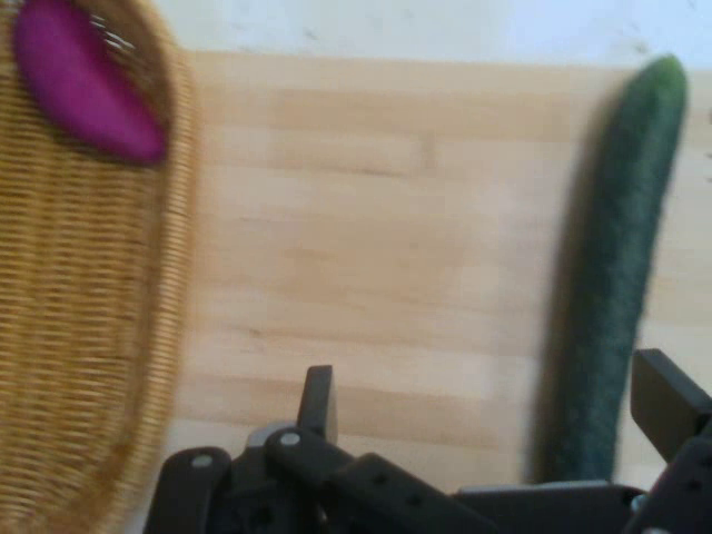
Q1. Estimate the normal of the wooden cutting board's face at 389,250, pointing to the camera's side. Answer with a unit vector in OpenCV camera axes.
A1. [-0.07, -0.18, -0.98]

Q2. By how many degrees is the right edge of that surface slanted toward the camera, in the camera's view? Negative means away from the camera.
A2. 1

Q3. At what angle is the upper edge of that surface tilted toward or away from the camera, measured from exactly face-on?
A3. 12° away from the camera

